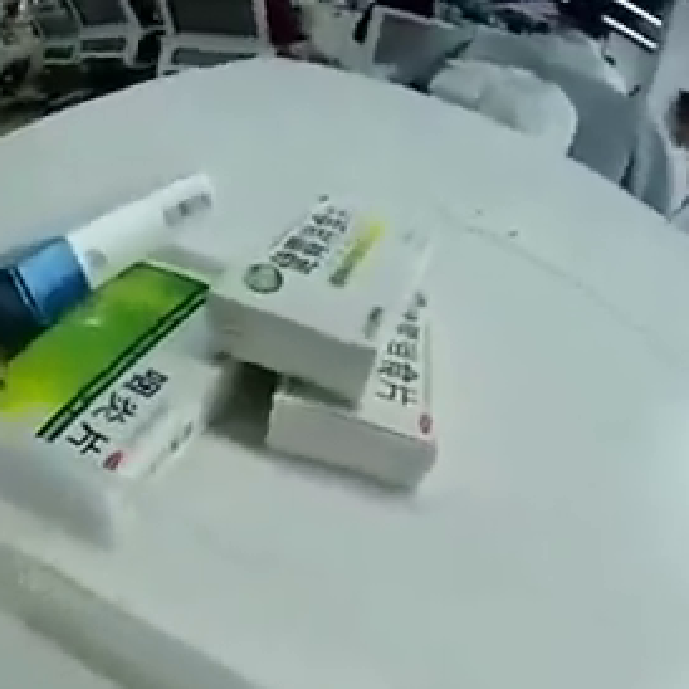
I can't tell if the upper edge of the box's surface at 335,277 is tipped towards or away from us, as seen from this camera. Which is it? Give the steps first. Normal (right, down, forward): x=0.22, y=-0.75, z=-0.62
Result: away from us
